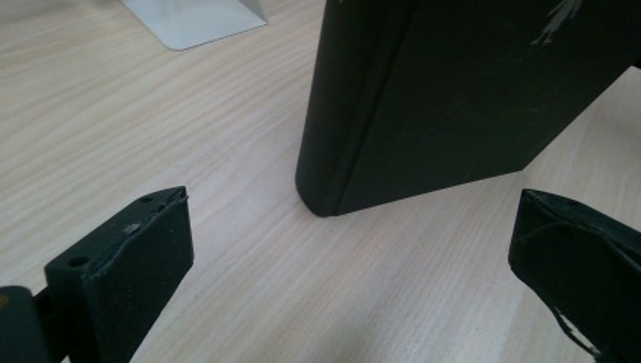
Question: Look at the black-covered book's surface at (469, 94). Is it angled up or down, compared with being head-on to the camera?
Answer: Down.

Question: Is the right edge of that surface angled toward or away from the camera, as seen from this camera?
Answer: Away.

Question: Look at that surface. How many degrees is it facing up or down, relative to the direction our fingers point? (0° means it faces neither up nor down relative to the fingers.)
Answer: 36° down.

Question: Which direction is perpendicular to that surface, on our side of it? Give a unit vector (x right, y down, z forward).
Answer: (0.35, 0.77, -0.54)

